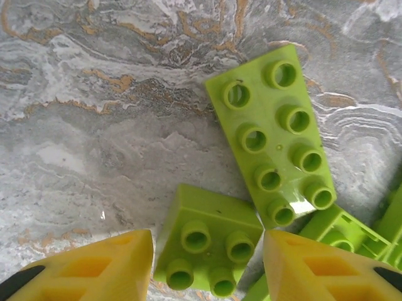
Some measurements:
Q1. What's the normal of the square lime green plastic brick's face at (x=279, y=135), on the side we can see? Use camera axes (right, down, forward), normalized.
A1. [0.08, 0.28, -0.96]

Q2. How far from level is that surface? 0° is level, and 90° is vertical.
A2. 1°.

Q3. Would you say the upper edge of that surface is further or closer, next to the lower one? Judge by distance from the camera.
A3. Closer.

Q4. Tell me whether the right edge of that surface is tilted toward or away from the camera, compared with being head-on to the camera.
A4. Away.

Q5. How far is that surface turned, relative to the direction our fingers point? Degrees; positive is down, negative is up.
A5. -9

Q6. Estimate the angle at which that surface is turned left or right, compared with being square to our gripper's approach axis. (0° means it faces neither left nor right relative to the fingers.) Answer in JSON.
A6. {"direction": "right", "degrees": 6}

